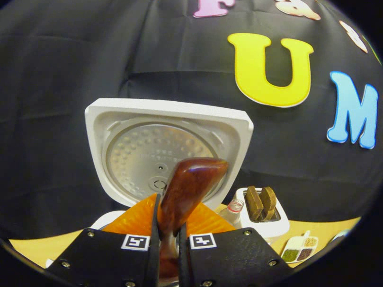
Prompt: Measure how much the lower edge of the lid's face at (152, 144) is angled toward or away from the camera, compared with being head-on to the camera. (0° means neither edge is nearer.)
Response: away from the camera by 27 degrees

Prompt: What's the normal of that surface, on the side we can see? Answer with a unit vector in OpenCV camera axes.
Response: [0.00, 0.43, -0.90]

